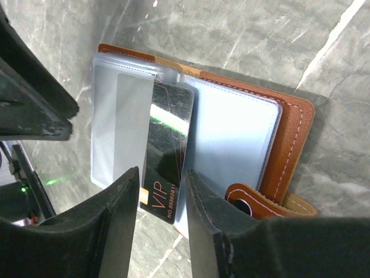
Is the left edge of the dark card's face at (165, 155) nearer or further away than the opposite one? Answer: Further away
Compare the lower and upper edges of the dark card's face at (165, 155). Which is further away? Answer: The lower edge
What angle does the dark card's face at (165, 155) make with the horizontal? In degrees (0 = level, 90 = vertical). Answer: 11 deg
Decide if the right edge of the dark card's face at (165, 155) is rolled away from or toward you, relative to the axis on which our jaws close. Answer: Toward me
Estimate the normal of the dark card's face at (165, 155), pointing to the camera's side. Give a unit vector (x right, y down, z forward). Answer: [-0.53, 0.21, -0.82]
